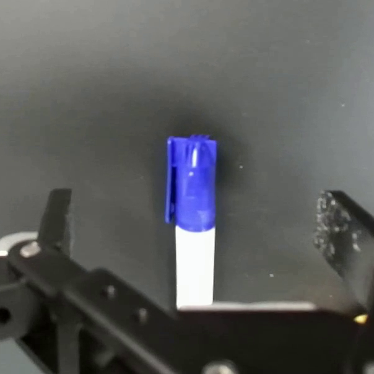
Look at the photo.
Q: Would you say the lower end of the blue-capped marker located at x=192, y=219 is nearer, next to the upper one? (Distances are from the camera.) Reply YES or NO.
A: NO
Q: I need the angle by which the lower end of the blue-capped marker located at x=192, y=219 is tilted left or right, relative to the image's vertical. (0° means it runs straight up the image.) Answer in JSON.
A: {"direction": "right", "degrees": 2}
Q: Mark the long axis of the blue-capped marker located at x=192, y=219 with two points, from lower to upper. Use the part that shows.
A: x=196, y=308 and x=189, y=135
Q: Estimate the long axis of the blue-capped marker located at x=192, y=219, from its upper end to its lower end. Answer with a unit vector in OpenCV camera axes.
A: [0.04, 0.93, 0.38]
